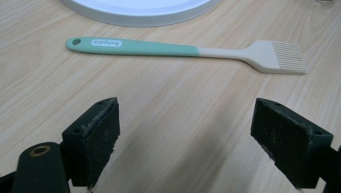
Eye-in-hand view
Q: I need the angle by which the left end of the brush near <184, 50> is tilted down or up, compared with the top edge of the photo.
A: up by 4°
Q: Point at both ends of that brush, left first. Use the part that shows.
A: <66, 43> and <310, 59>
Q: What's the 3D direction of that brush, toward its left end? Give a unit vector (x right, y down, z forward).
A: (-1.00, -0.05, -0.06)
